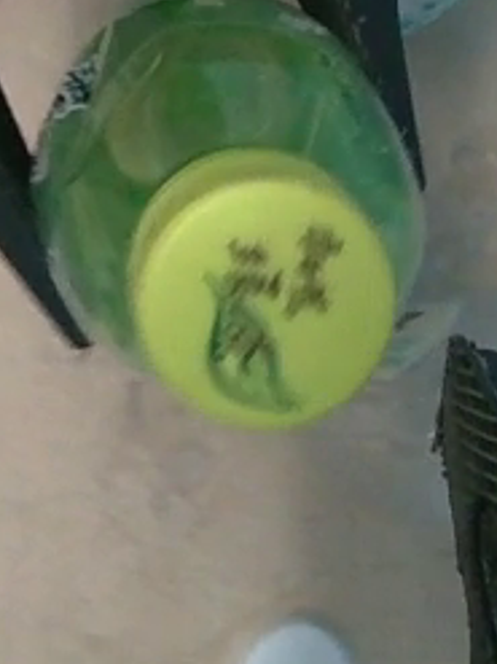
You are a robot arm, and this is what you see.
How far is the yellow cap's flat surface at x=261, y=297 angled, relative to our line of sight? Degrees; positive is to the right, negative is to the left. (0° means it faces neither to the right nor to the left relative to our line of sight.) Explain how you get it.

Normal (right, down, forward): (0.18, 0.47, -0.86)
Result: 12

